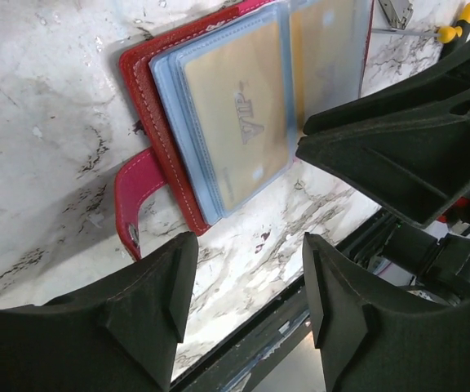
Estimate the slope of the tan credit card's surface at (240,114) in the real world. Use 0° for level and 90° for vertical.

1 degree.

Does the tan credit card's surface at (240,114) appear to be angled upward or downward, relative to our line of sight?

Downward.

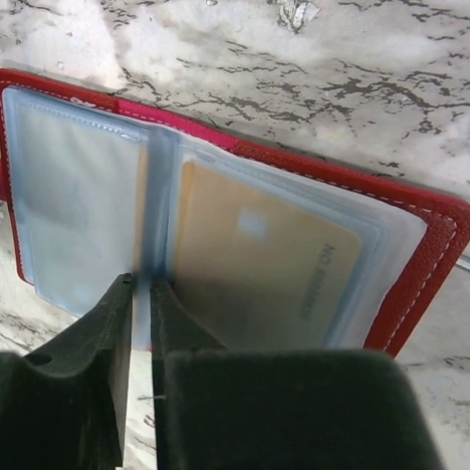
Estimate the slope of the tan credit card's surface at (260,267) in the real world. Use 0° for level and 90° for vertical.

4 degrees.

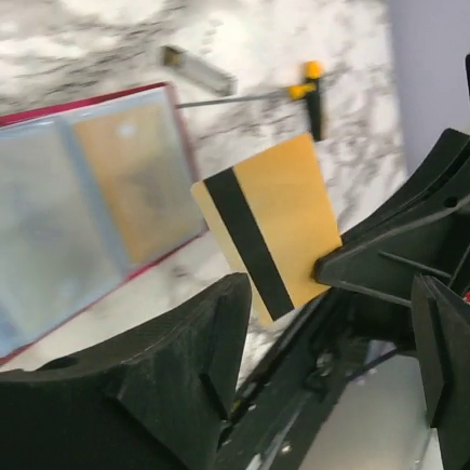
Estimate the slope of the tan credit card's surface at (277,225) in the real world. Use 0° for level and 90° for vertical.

36 degrees.

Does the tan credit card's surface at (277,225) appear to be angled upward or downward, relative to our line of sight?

Downward.

